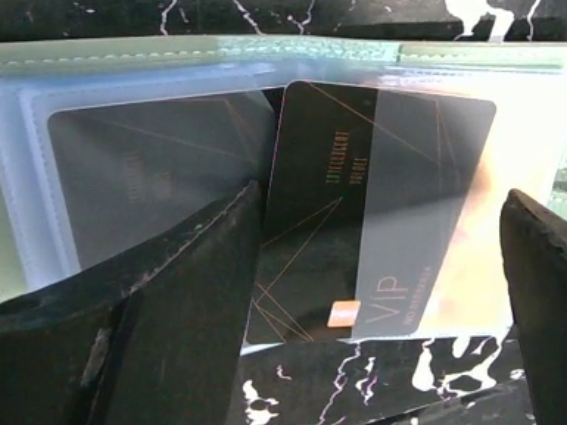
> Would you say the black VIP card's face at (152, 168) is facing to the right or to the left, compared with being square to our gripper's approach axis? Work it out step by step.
Normal (right, down, forward): (0.21, 0.54, -0.81)
Fingers: (0.11, -0.85, 0.52)
Result: right
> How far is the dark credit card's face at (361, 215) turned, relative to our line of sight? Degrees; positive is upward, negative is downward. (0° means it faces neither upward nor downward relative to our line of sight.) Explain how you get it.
Normal (right, down, forward): (0.11, 0.60, -0.79)
Result: -38
